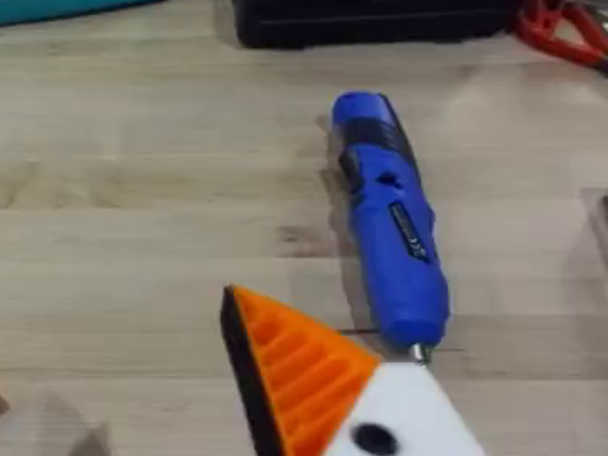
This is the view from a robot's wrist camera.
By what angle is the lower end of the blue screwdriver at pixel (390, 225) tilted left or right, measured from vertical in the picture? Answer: 14 degrees right
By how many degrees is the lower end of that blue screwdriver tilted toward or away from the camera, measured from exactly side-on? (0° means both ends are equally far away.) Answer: 31 degrees toward the camera
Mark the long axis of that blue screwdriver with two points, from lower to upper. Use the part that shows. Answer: (424, 363) and (357, 90)
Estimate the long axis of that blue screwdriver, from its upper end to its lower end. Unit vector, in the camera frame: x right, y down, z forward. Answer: (0.14, 0.85, -0.51)
